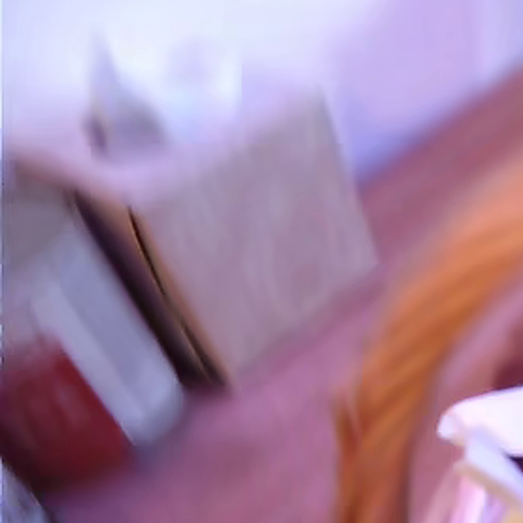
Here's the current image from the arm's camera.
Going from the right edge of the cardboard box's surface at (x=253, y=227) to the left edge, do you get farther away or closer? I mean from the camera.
closer
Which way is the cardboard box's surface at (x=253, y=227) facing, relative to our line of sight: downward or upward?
downward
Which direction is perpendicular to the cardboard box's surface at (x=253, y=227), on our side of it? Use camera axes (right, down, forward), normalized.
[0.61, 0.29, -0.74]
